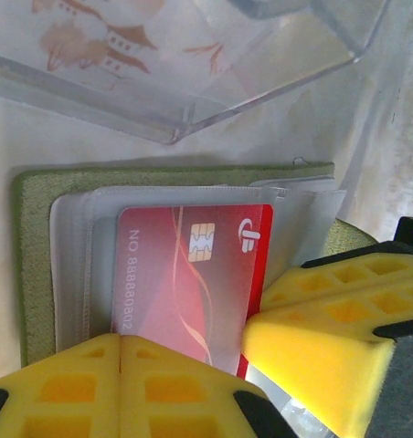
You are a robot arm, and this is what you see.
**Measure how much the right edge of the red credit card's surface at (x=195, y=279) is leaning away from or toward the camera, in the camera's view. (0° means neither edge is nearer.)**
Away by 43°

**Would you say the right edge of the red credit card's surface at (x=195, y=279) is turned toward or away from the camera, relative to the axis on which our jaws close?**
Away

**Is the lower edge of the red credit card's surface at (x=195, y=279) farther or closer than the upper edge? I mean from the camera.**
Farther

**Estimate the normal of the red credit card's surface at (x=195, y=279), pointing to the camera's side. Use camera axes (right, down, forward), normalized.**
[0.68, 0.21, -0.71]

